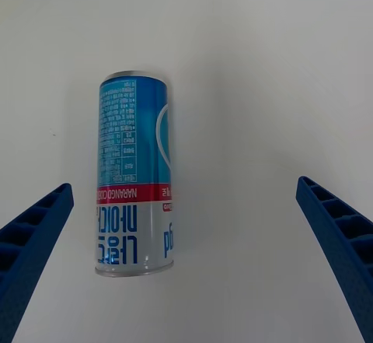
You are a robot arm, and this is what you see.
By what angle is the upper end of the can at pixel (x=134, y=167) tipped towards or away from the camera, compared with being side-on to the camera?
Away by 7°
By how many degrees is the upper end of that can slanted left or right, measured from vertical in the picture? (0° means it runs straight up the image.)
Left by 3°
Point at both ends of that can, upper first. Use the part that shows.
(x=129, y=71) and (x=140, y=275)
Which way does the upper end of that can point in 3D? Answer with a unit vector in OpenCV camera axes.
(-0.10, -0.99, 0.08)
